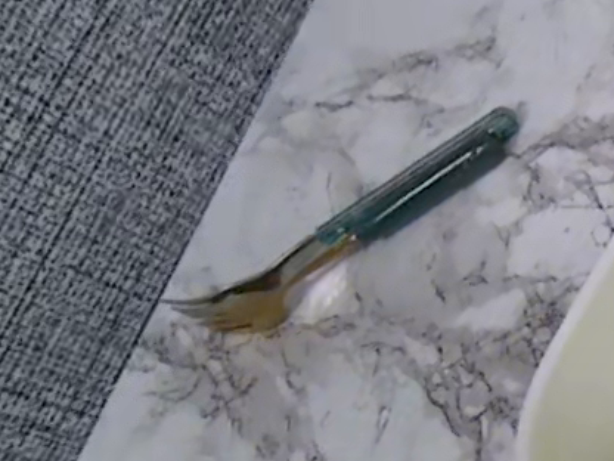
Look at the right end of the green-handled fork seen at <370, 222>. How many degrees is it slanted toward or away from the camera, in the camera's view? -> 30° toward.
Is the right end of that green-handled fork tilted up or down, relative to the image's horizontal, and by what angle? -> 35° up.
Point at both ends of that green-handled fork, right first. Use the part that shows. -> <518, 118> and <205, 337>
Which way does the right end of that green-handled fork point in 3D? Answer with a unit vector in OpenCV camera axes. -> (0.66, -0.54, -0.53)
